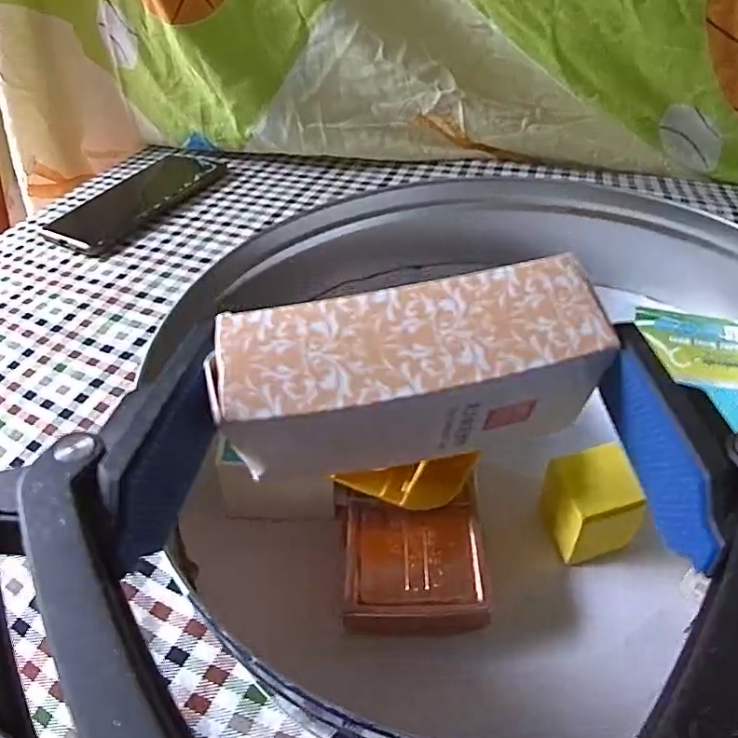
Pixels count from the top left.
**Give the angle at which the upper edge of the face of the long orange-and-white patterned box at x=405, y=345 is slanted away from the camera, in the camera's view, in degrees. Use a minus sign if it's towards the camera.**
31

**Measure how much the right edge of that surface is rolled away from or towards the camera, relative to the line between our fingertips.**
away by 1 deg

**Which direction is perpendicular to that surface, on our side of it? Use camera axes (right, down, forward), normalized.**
x=-0.03, y=-0.47, z=-0.88

